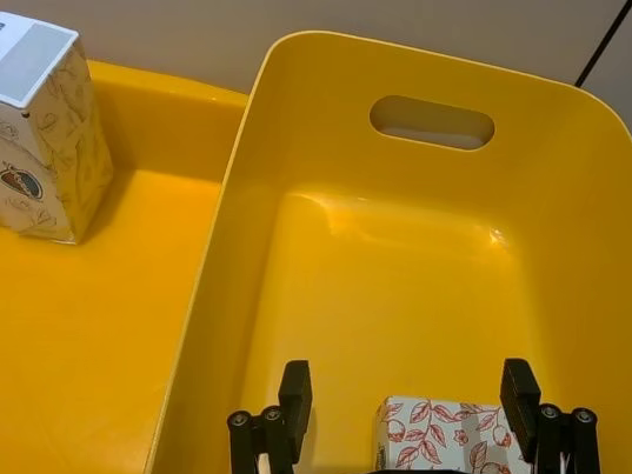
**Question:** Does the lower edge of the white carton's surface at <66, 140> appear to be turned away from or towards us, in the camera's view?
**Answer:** Away from us

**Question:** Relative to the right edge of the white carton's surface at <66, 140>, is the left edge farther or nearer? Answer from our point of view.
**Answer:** Nearer

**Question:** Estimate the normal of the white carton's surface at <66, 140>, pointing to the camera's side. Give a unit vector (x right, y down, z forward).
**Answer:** (0.98, 0.21, 0.06)

